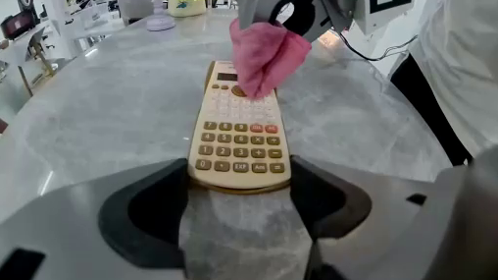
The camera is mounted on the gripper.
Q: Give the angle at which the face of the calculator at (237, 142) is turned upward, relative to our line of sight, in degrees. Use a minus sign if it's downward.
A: 28
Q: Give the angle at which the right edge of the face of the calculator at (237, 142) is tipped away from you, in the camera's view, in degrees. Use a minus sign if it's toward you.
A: 5
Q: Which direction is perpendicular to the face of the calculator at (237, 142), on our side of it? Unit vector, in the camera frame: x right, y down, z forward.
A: (0.14, -0.49, -0.86)
